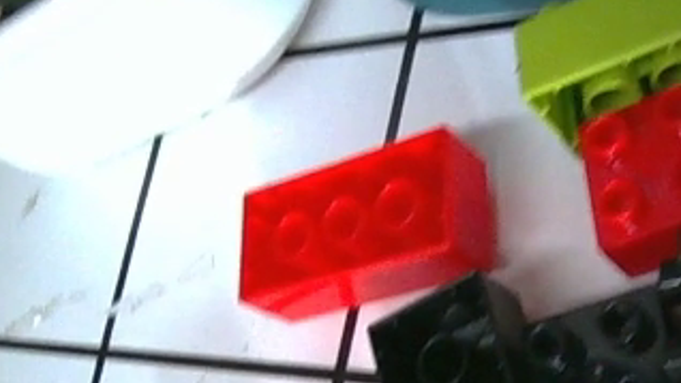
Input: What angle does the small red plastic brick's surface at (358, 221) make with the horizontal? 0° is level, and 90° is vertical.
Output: 1 degree.
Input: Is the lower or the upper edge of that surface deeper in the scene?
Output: Upper.
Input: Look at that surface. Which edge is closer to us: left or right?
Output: Right.
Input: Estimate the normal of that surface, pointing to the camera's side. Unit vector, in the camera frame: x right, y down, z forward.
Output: (-0.61, -0.41, -0.68)
